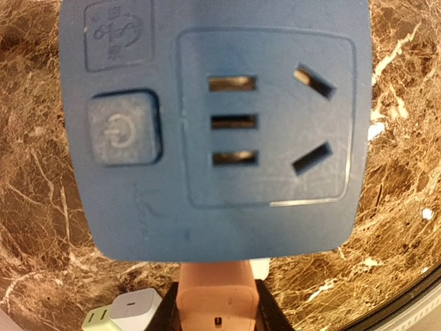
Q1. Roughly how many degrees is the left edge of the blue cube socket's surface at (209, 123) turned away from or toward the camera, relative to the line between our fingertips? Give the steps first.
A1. Normal (right, down, forward): (0.04, 0.31, -0.95)
Line between the fingertips: (1.00, -0.02, 0.01)
Result: Toward by 1°

